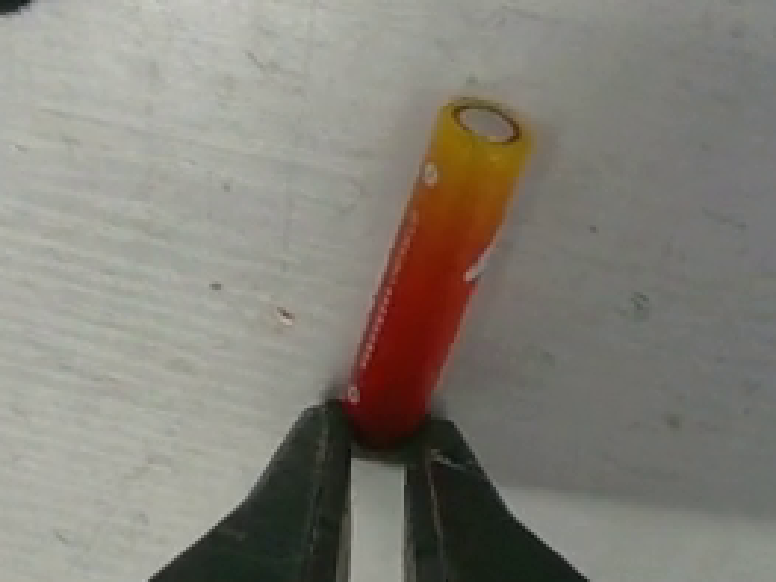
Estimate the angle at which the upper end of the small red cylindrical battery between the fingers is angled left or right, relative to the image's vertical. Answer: 19 degrees right.
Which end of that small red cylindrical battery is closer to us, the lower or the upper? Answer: The upper end.
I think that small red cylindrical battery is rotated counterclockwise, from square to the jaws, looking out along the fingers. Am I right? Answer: No.
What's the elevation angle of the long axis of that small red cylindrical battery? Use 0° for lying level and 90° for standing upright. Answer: 0 degrees.
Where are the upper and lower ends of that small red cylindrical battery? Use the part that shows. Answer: (489,102) and (370,444)
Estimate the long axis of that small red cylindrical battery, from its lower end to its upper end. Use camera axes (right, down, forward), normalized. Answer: [0.25, -0.78, -0.58]
